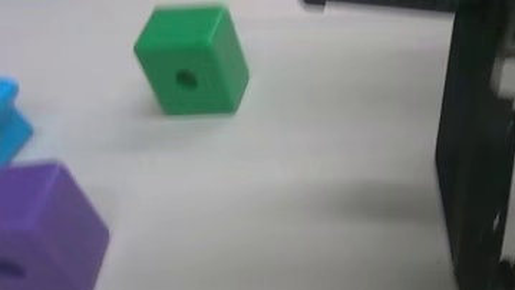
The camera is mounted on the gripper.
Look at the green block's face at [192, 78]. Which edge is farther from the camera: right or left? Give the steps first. Normal (right, down, forward): x=-0.14, y=0.66, z=-0.74
Result: left
